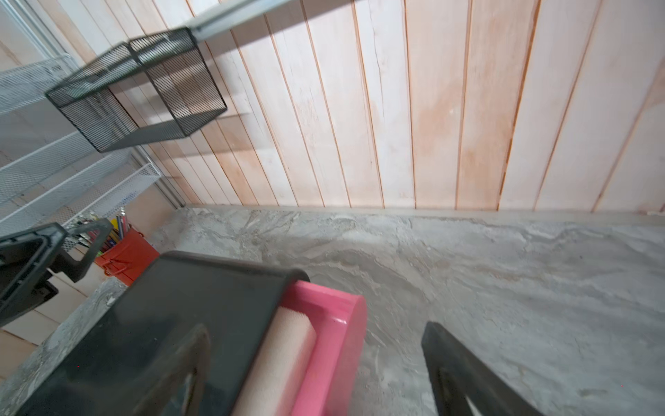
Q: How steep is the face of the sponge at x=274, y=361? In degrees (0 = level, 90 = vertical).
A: 23°
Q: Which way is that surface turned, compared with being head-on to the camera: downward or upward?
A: up
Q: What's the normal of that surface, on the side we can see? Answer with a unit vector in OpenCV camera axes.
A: x=0.12, y=-0.70, z=-0.71
